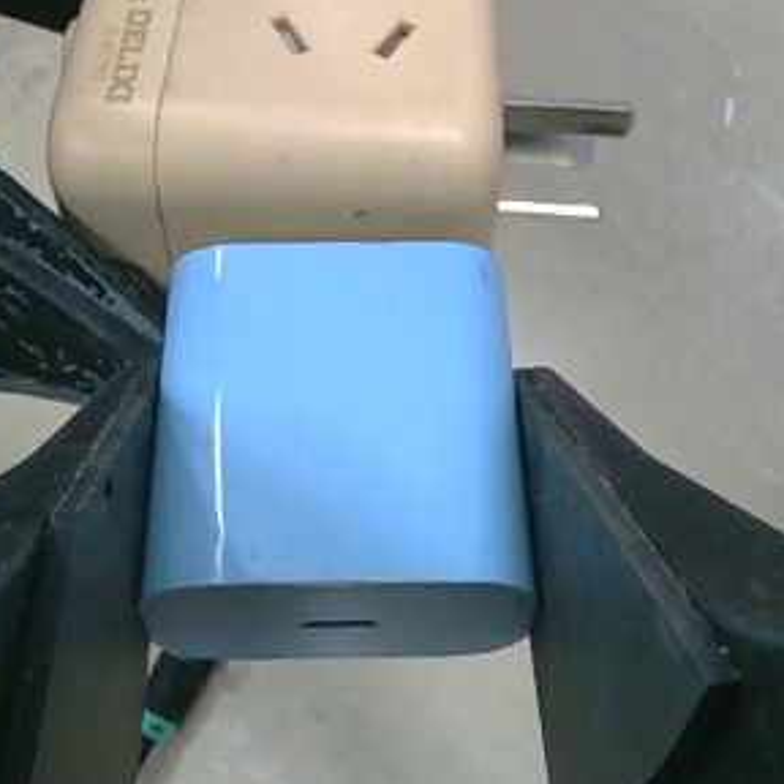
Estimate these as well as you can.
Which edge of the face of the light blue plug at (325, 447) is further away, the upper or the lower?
The upper edge.

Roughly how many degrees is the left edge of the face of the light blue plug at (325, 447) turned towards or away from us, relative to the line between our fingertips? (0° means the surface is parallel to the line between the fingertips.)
Away from us by 2 deg.

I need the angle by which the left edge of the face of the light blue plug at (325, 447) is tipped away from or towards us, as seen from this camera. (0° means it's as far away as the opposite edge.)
Away from us by 4 deg.

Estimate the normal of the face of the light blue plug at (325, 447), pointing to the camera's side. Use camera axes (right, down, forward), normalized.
x=-0.01, y=-0.47, z=-0.88

